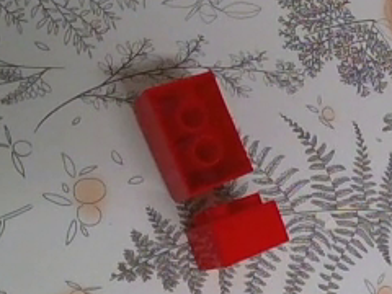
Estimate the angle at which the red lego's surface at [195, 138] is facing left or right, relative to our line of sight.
17° right

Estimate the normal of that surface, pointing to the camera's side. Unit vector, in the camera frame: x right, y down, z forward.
[0.29, -0.17, -0.94]

